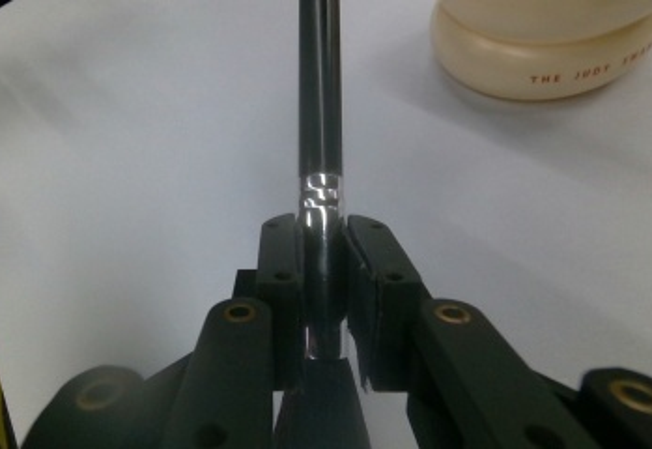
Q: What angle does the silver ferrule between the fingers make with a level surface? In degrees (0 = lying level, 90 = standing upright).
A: 23°
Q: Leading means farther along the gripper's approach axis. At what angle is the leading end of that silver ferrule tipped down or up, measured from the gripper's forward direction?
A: up by 64°
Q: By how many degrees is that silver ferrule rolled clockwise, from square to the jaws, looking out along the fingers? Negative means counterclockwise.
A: -2
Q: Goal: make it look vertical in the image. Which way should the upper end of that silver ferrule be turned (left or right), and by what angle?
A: turn it right by 2°
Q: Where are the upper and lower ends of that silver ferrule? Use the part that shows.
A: column 319, row 173 and column 327, row 358
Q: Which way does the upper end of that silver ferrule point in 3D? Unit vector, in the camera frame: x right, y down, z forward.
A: x=-0.04, y=-0.99, z=0.14
